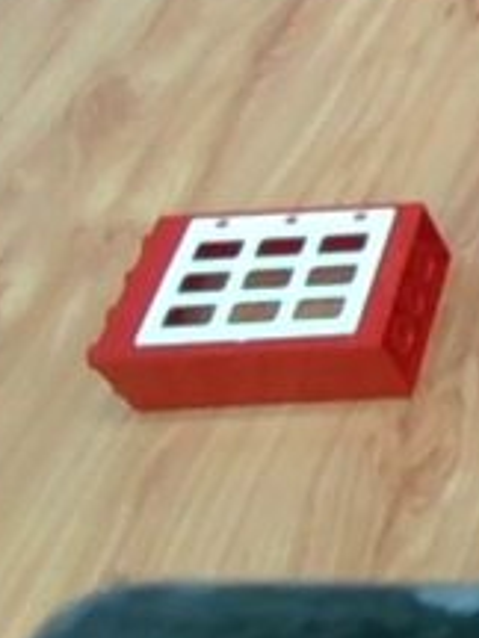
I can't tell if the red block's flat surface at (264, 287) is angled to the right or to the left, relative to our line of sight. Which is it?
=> Left
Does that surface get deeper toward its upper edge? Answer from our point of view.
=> Yes
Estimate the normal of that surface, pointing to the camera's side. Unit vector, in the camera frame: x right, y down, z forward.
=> x=-0.42, y=-0.59, z=-0.69
